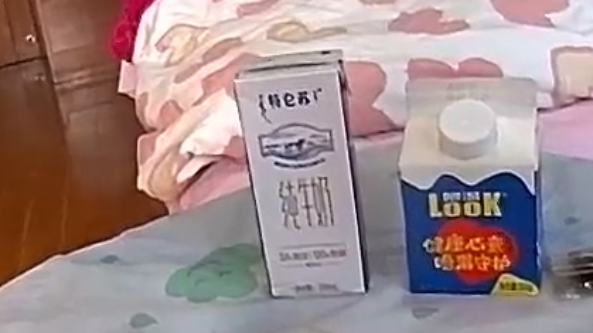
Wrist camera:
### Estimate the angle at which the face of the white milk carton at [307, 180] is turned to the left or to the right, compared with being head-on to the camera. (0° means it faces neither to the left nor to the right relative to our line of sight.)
5 deg left

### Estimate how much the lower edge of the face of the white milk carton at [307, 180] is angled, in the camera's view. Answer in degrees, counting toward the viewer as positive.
-23

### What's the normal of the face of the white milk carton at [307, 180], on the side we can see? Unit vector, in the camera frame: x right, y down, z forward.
x=-0.09, y=0.37, z=-0.92

